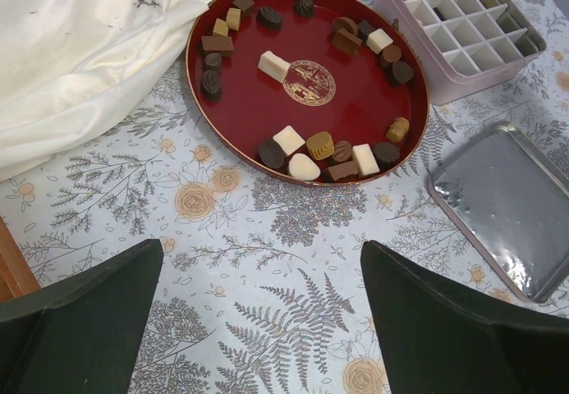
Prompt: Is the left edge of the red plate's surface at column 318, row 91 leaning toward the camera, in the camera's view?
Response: yes

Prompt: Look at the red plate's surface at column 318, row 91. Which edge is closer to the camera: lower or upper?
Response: lower

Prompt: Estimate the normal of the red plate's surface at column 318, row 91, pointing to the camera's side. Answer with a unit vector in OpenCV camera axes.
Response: [0.24, -0.37, -0.90]

